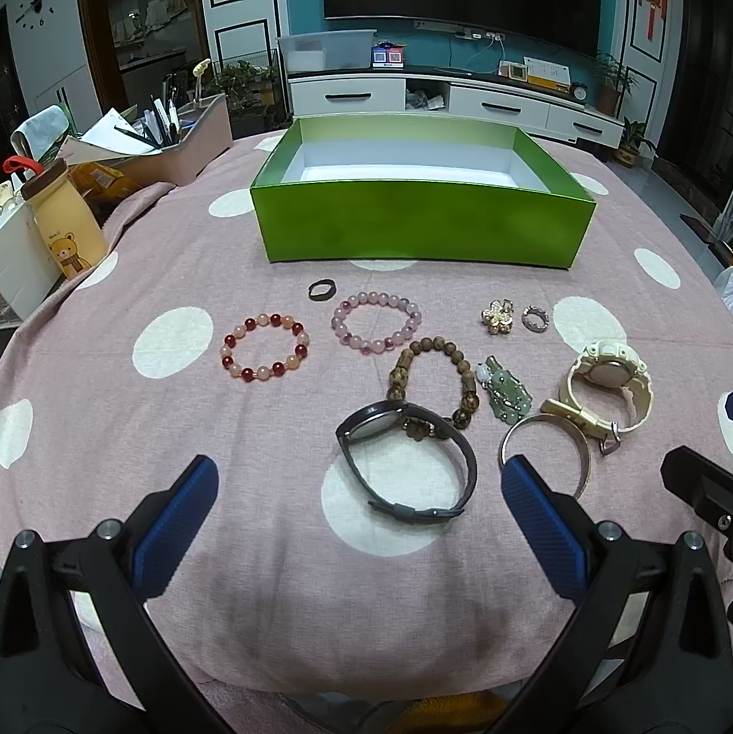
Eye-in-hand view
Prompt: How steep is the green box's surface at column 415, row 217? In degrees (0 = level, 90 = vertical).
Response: 90 degrees

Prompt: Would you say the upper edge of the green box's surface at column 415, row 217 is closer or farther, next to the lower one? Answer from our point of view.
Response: Closer

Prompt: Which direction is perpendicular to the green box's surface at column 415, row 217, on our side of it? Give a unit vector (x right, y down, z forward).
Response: [-0.02, 0.83, -0.55]

